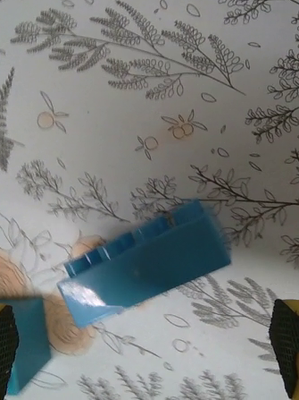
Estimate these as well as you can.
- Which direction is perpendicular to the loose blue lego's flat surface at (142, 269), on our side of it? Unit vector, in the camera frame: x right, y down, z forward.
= x=-0.20, y=0.11, z=-0.97
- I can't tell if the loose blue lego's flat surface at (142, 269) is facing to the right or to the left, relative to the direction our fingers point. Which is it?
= To the left.
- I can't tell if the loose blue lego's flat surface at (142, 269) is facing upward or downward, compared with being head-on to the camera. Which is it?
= Downward.
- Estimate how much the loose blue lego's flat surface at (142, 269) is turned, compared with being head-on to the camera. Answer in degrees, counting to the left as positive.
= 13
